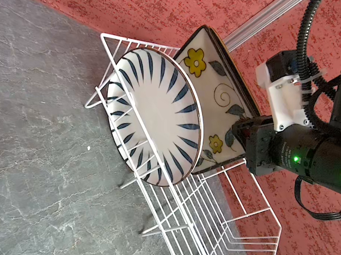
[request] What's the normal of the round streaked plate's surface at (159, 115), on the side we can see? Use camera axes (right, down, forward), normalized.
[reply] x=-0.68, y=0.24, z=-0.70
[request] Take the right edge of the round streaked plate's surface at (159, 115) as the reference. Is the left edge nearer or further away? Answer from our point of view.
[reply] further away
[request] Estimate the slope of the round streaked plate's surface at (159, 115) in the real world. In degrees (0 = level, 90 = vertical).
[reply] 73°
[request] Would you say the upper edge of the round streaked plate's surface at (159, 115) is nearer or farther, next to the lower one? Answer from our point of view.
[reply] nearer
